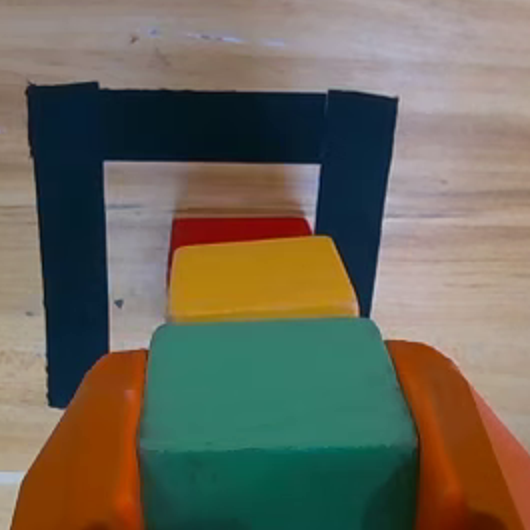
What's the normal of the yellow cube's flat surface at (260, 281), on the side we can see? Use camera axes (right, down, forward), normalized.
x=-0.03, y=-0.89, z=-0.45
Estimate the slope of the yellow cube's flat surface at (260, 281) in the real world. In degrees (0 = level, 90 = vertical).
85 degrees
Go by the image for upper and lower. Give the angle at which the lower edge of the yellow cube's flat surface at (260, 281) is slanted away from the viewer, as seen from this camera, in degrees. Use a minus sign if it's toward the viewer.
-62
